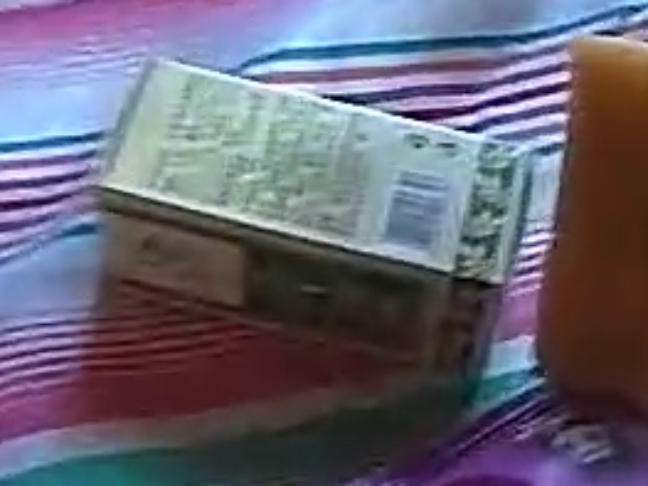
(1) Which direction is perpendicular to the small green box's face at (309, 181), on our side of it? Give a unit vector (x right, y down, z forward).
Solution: [0.03, -0.52, -0.86]
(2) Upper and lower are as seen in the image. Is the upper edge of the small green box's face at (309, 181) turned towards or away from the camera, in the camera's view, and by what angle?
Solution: 33 deg away
